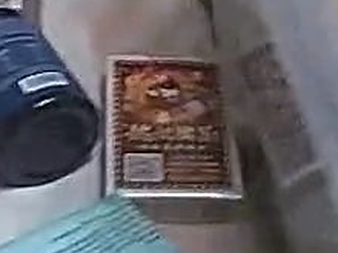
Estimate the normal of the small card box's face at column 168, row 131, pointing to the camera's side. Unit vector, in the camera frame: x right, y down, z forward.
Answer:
[0.07, -0.66, -0.75]
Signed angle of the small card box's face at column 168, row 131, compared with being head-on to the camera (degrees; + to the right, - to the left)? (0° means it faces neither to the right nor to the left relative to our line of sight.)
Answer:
5
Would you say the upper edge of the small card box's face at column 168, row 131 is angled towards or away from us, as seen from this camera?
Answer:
away
